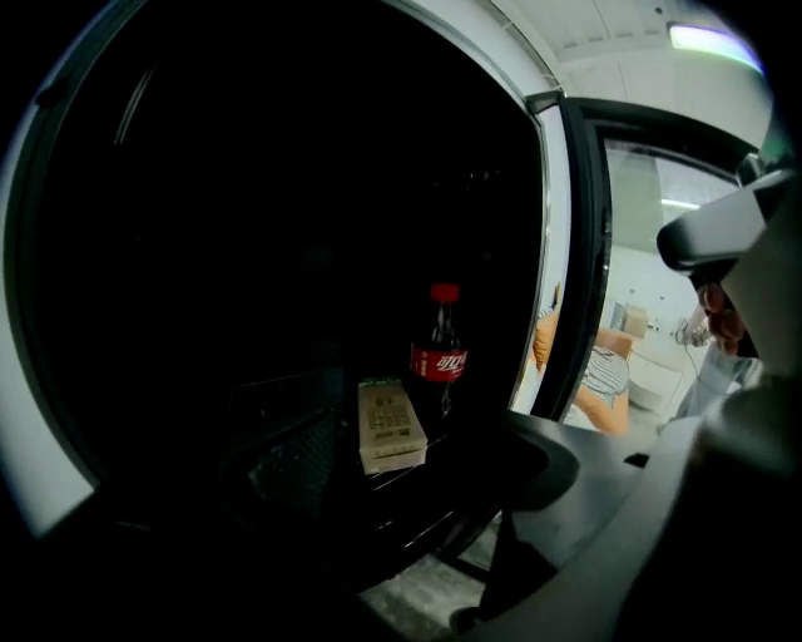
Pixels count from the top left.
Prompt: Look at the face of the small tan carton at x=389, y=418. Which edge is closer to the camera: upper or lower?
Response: Lower.

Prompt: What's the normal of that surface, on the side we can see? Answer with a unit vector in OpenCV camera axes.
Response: (0.00, -0.95, -0.30)

